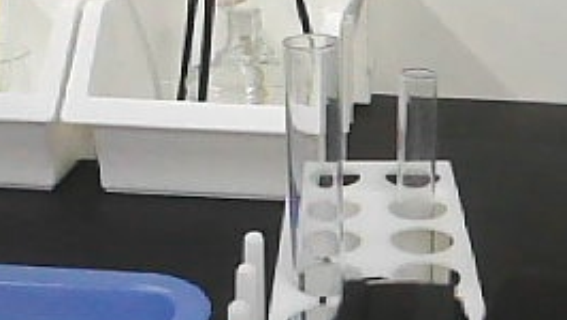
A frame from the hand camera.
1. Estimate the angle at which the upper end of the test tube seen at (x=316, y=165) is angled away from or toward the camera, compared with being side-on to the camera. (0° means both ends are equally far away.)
21 degrees toward
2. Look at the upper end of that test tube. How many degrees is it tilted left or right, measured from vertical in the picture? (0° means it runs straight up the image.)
1 degree left
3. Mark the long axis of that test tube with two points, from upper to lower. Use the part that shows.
(x=314, y=34) and (x=317, y=298)
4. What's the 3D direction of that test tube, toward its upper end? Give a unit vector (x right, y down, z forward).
(-0.03, -0.93, -0.35)
